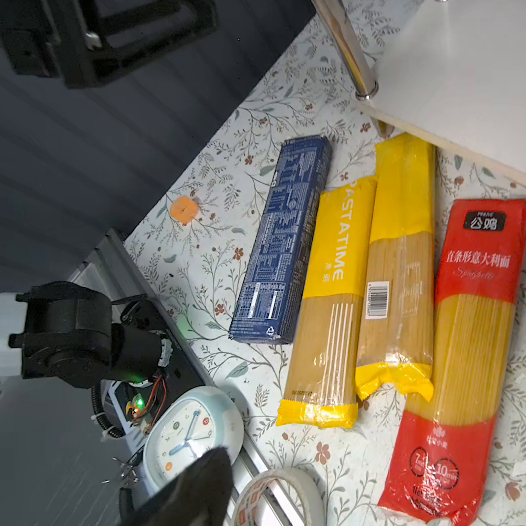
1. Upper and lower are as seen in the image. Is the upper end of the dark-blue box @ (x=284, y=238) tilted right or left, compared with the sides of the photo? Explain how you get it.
Ends: upper (x=309, y=131); lower (x=258, y=345)
Result: Right
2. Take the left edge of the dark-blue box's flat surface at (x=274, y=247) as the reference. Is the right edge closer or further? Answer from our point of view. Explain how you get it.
Normal (right, down, forward): x=-0.63, y=-0.40, z=-0.67
Result: Closer
